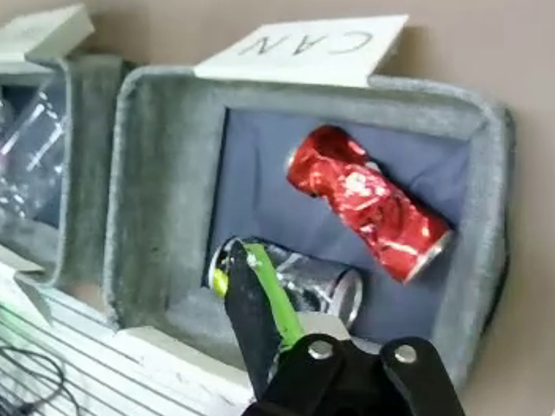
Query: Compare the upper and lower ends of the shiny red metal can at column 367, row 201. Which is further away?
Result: the upper end
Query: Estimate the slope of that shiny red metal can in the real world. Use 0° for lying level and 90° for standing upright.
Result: 7°
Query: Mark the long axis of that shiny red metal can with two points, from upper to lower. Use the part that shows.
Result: column 304, row 138 and column 428, row 266
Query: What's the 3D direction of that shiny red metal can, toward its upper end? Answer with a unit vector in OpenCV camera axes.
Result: (-0.61, -0.67, 0.42)
